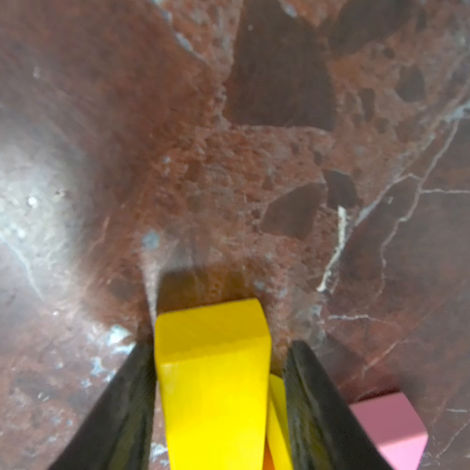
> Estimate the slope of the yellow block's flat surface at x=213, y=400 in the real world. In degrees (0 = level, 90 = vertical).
2 degrees
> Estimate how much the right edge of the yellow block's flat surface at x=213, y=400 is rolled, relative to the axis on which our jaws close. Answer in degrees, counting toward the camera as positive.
-11
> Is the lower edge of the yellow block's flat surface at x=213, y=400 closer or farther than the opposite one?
farther
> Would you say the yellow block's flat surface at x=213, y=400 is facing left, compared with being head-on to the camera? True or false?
false
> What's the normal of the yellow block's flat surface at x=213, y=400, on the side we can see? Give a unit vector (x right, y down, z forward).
[0.23, 0.55, -0.80]
